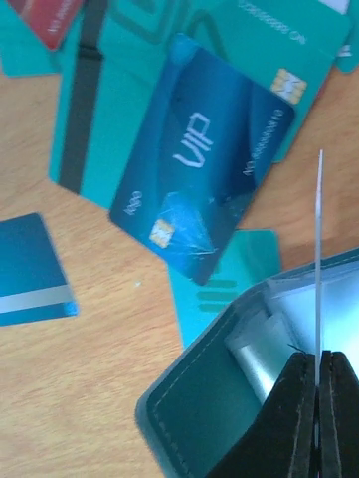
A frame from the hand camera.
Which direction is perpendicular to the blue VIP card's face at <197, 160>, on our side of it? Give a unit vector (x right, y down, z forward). [-0.56, 0.29, -0.77]
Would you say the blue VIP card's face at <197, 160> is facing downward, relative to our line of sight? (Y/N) Y
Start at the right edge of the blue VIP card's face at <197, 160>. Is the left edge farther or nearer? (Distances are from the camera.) Farther.
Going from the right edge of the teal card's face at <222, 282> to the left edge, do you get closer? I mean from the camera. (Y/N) N
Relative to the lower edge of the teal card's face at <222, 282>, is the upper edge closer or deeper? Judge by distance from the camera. Closer.
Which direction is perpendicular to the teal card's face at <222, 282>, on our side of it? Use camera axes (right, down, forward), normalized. [-0.56, 0.28, -0.78]
